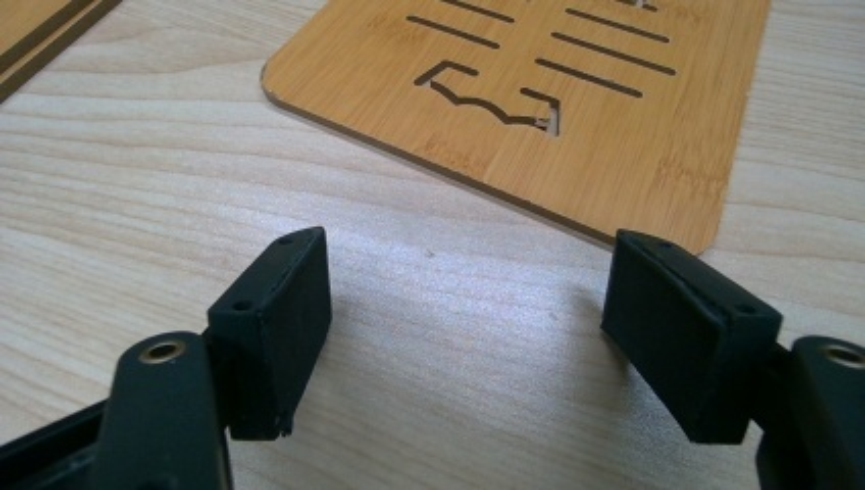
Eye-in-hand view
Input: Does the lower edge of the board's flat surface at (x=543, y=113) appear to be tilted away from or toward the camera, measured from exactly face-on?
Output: toward the camera
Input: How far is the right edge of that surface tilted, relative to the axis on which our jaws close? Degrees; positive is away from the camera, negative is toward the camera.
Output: 0
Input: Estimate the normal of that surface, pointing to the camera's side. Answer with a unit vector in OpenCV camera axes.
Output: (0.01, -0.47, -0.88)
